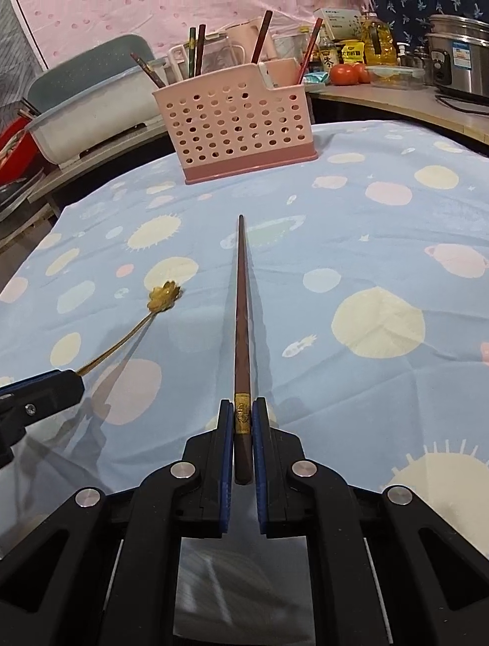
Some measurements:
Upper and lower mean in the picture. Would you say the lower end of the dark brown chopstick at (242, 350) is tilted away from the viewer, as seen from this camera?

No

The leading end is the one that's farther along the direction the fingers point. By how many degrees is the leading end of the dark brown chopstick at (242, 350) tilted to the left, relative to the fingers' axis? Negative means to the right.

1

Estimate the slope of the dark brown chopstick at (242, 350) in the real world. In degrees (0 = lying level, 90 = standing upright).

7°

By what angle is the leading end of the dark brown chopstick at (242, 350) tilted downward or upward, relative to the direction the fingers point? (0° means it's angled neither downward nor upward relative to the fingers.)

27° up

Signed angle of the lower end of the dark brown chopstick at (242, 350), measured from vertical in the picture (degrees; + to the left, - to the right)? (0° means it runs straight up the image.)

0

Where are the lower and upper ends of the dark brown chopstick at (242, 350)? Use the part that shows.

(243, 485) and (241, 215)

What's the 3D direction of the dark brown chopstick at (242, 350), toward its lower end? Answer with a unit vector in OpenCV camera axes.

[0.01, 0.64, -0.77]

